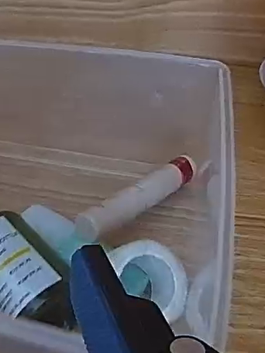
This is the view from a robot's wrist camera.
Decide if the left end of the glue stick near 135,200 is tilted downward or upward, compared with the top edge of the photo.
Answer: Downward
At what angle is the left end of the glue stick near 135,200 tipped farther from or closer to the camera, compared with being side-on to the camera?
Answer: 42 degrees closer to the camera
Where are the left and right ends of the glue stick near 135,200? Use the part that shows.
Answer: 76,235 and 192,163
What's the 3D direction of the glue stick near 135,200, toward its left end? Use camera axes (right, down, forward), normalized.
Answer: (-0.65, 0.36, -0.67)
